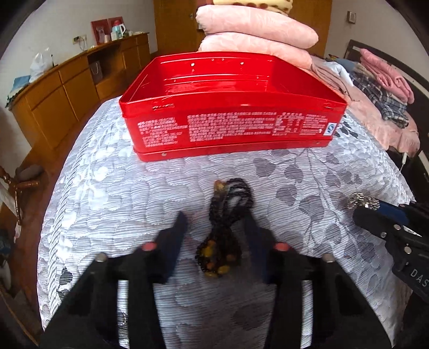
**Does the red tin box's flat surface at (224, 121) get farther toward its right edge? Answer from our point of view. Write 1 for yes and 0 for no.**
1

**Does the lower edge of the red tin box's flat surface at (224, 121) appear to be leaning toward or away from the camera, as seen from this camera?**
away

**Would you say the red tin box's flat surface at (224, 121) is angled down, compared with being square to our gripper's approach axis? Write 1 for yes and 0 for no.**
1

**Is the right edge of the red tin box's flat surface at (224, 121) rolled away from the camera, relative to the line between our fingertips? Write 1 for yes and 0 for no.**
1

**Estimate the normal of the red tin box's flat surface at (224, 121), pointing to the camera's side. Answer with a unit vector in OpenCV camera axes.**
(0.15, 0.77, -0.62)

